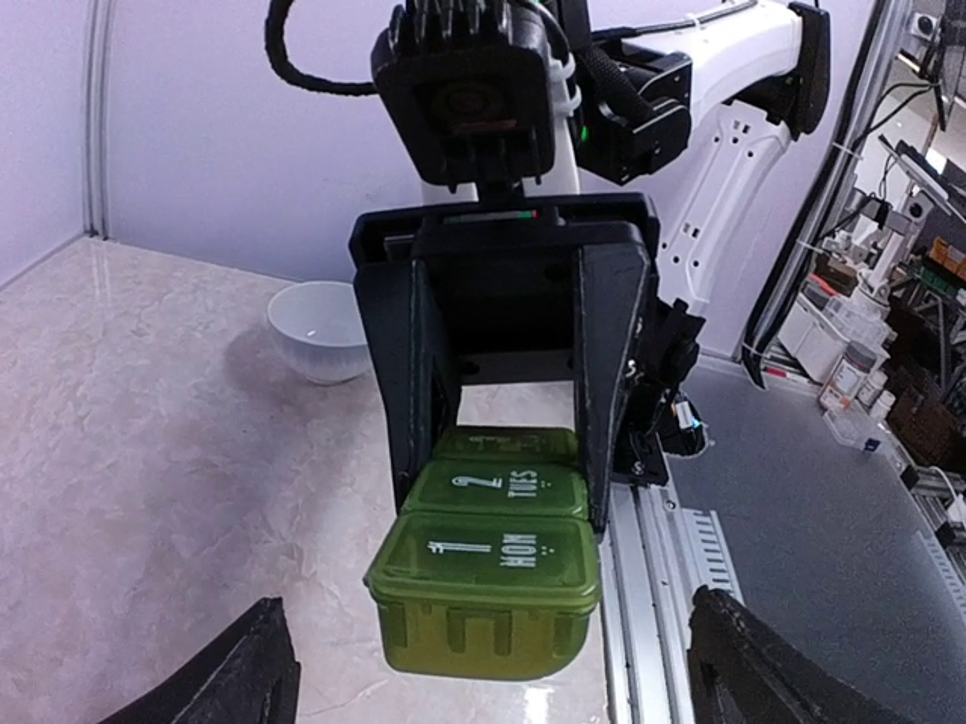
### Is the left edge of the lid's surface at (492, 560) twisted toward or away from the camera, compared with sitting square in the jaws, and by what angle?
0°

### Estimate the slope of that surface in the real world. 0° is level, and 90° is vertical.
24°

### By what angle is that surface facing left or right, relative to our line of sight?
left by 1°

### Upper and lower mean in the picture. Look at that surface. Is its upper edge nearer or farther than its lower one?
farther

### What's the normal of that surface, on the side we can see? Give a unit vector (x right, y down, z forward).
(-0.02, -0.97, -0.26)

